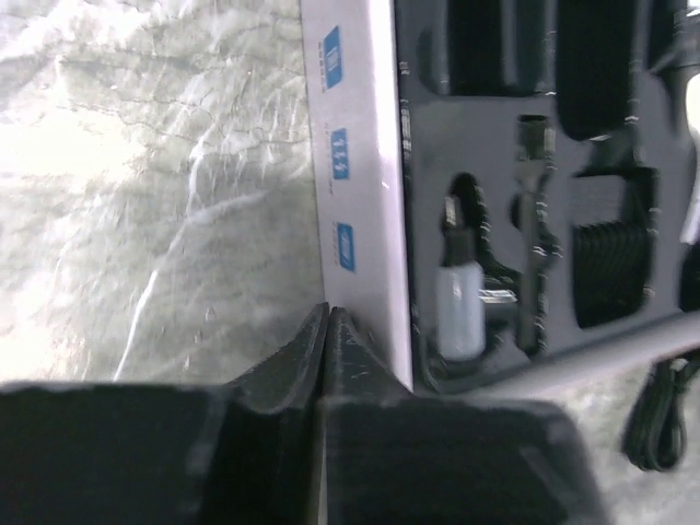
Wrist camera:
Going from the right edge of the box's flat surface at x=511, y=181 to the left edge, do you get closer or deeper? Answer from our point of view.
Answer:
closer
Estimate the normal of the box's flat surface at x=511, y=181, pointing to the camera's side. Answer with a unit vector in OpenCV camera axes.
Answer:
[0.44, 0.12, -0.89]
